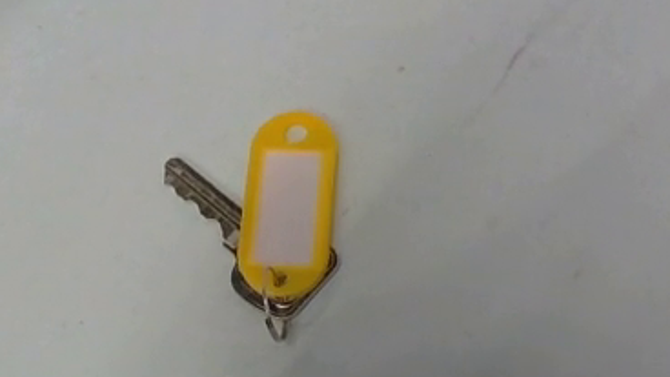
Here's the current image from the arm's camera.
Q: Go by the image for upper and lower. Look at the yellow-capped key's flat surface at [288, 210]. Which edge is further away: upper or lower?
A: The upper edge
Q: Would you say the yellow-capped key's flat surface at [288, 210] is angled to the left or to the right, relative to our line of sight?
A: To the left
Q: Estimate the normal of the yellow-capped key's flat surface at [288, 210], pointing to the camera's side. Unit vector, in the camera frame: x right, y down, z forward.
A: (-0.09, -0.42, -0.90)
